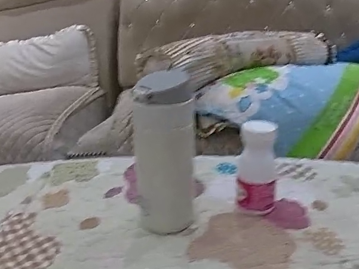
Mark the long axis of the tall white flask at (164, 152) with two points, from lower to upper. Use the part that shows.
(169, 235) and (160, 69)

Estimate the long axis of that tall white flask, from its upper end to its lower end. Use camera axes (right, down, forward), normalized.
x=0.03, y=0.92, z=0.39

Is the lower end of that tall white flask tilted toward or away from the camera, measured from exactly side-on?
Away.

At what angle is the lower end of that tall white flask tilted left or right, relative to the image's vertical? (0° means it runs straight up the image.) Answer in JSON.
{"direction": "right", "degrees": 3}

